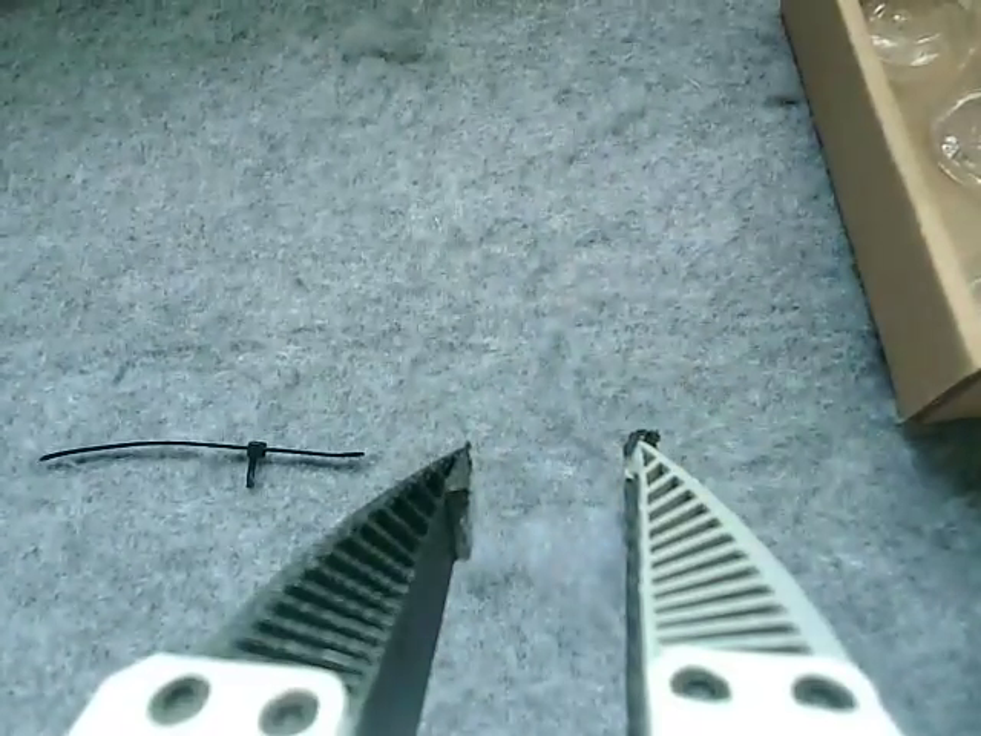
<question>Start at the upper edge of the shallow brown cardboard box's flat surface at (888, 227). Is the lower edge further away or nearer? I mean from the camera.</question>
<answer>Further away.</answer>
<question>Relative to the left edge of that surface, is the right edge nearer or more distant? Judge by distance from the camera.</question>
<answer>Nearer.</answer>
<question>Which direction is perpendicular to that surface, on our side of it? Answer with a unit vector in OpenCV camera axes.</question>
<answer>[-0.98, 0.14, 0.15]</answer>
